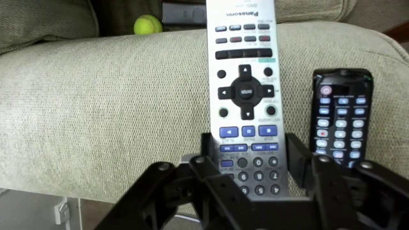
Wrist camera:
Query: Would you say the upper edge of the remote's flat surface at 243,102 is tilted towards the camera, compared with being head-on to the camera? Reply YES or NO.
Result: NO
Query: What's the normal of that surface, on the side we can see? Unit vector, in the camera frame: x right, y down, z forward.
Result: x=-0.06, y=-0.12, z=-0.99
